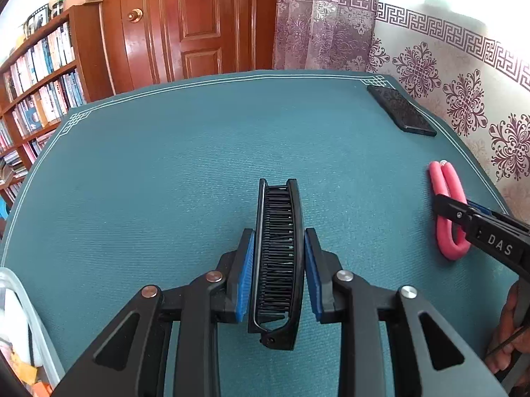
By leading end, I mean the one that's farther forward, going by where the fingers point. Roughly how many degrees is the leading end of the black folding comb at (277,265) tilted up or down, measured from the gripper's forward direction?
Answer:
Up by 37 deg.
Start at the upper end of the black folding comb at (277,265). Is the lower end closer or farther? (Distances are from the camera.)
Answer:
Closer.
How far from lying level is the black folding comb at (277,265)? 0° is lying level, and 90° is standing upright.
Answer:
5 deg.
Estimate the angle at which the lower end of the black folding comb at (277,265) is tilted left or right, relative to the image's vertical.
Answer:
Left by 3 deg.
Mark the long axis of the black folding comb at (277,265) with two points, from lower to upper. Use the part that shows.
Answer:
(273,350) and (281,178)
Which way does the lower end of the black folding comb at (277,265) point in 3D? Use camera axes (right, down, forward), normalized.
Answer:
[-0.08, 0.84, -0.54]
